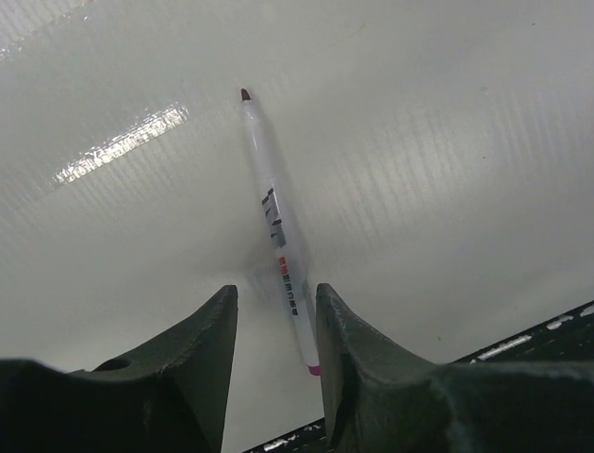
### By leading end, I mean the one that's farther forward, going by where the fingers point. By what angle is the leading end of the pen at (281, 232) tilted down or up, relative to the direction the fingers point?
63° up.

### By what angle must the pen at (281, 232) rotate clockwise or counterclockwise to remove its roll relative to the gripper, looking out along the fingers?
Turn it 15° clockwise.

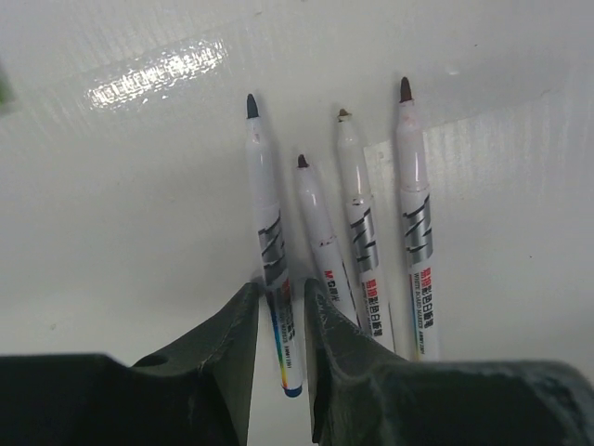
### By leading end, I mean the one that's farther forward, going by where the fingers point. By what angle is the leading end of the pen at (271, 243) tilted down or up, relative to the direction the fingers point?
65° up.

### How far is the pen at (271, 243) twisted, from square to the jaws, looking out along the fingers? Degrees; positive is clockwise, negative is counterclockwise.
-7

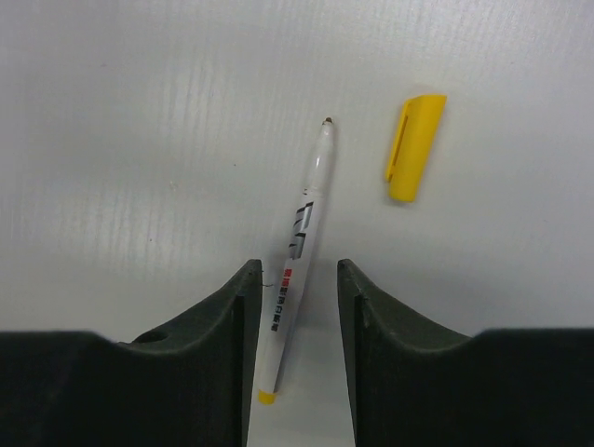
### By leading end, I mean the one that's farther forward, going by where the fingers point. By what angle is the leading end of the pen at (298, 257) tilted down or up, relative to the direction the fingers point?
53° up.

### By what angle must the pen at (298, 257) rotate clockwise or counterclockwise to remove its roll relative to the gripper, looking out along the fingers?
Turn it 17° counterclockwise.

